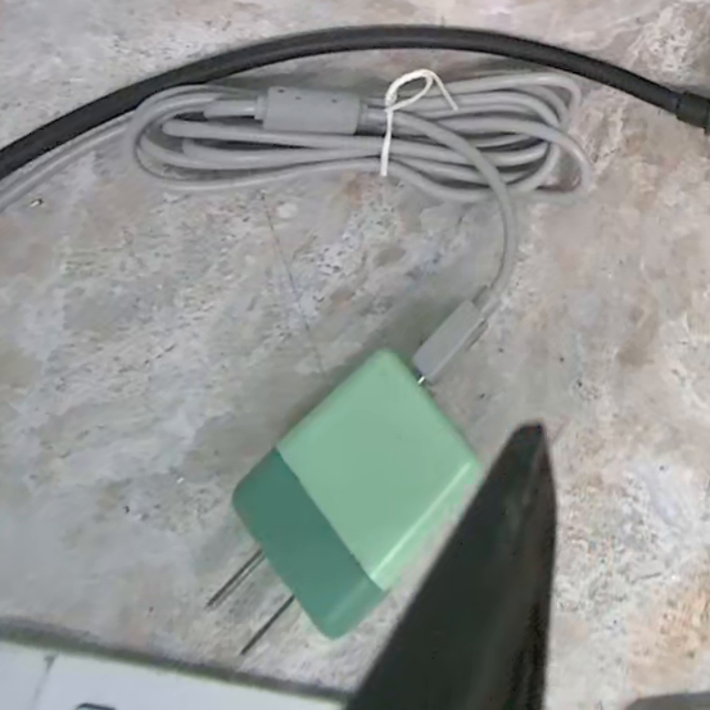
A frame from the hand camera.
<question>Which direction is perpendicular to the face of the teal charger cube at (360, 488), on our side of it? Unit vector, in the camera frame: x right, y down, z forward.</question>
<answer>(-0.11, -0.18, -0.98)</answer>
